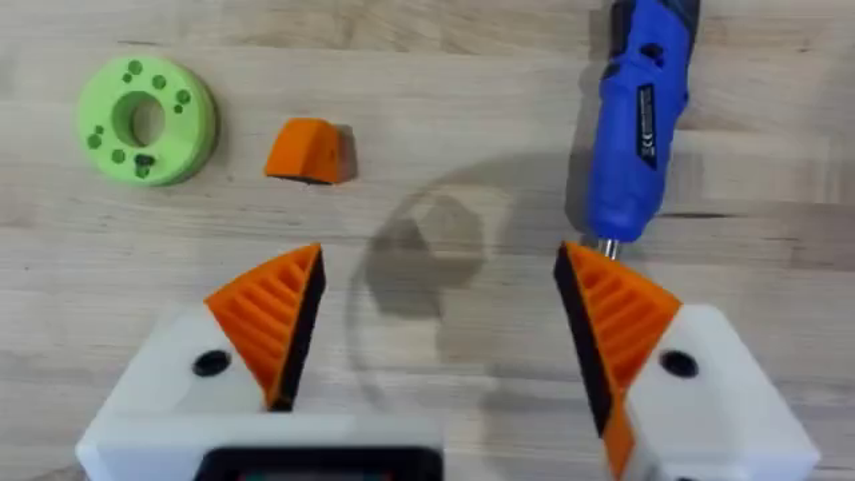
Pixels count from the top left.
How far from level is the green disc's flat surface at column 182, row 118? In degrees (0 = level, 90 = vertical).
0°

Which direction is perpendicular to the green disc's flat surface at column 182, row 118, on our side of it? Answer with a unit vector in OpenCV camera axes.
(-0.05, 0.07, -1.00)

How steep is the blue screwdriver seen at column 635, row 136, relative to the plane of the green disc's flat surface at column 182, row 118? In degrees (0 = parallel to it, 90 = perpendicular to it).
4°

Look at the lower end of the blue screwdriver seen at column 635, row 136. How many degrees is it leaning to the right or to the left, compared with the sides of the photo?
left by 9°

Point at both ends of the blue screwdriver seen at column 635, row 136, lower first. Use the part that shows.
column 614, row 258 and column 657, row 0

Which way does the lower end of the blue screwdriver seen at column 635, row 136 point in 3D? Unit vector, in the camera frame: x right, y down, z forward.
(-0.17, 0.99, 0.01)

